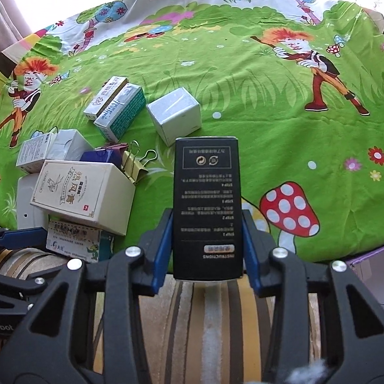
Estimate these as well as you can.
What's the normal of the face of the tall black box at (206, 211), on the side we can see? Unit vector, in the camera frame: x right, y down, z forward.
x=-0.10, y=-0.18, z=-0.98
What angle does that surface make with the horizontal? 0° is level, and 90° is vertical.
10 deg
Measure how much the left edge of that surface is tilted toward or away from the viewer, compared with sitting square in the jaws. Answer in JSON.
{"direction": "away", "degrees": 2}
